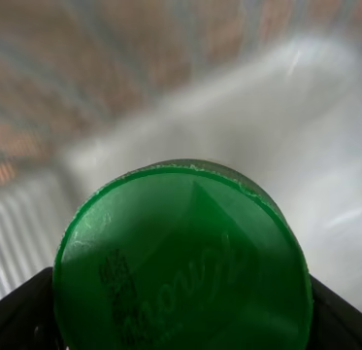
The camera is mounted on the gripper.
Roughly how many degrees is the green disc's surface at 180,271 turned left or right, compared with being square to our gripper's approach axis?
8 degrees left
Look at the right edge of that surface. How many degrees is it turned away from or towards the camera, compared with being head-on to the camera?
6 degrees towards
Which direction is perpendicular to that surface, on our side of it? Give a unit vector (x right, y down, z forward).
[-0.10, -0.04, -0.99]
